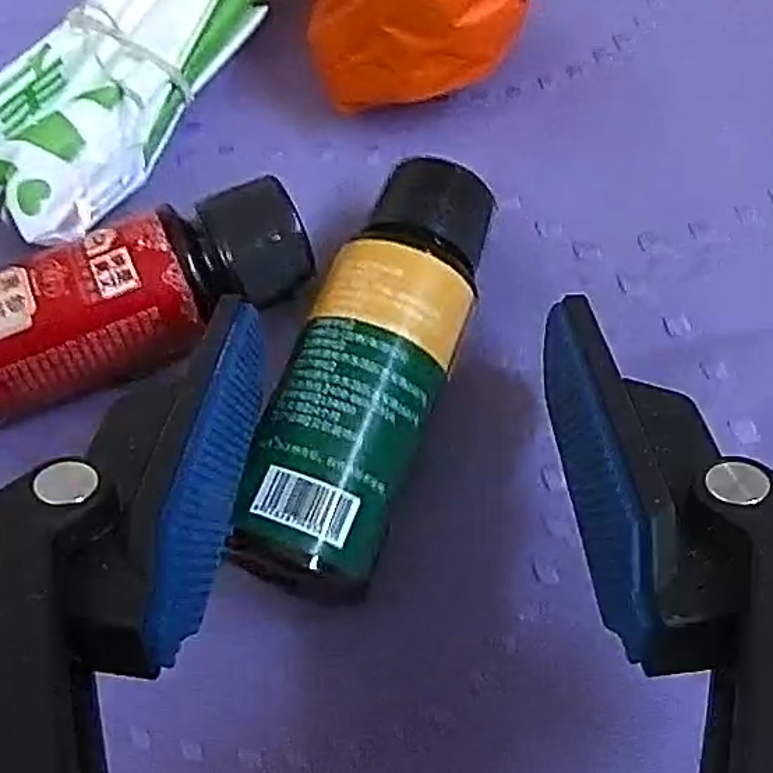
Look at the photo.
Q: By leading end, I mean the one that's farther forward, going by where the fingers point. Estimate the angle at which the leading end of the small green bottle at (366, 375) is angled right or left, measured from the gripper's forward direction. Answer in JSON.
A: {"direction": "right", "degrees": 22}
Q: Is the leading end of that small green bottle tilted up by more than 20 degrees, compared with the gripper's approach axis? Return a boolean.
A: true
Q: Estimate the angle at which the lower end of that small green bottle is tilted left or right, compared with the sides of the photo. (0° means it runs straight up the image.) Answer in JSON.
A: {"direction": "left", "degrees": 23}
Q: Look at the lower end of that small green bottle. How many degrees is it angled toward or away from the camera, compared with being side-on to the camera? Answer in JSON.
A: {"direction": "toward", "degrees": 26}
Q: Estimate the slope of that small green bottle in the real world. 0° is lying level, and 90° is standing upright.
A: 3 degrees
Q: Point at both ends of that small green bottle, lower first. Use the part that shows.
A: (276, 583) and (453, 163)
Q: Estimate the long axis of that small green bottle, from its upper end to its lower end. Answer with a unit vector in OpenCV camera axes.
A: (-0.34, 0.85, -0.40)
